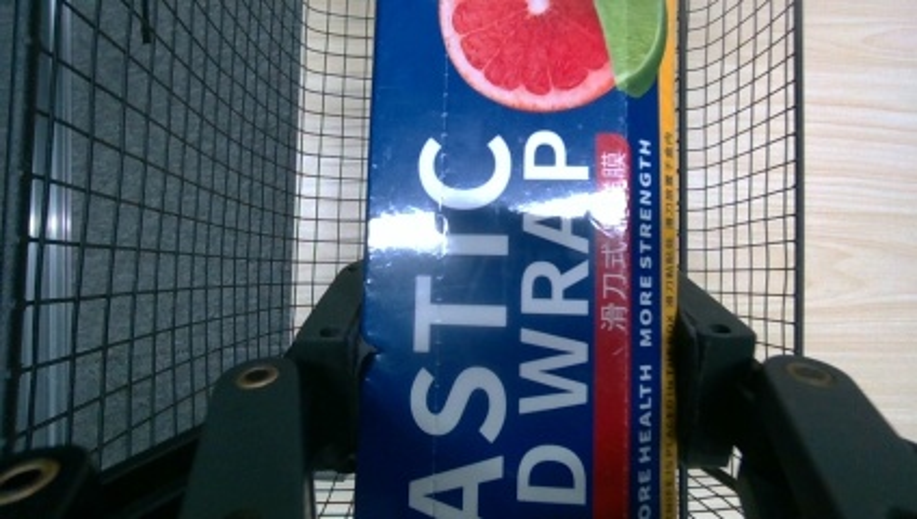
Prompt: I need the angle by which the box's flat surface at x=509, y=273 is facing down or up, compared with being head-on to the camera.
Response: up by 1°

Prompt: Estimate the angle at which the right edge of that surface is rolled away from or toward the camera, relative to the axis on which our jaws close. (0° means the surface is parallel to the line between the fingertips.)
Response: toward the camera by 1°

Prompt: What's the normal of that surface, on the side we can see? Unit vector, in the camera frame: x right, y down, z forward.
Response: (-0.02, -0.05, -1.00)

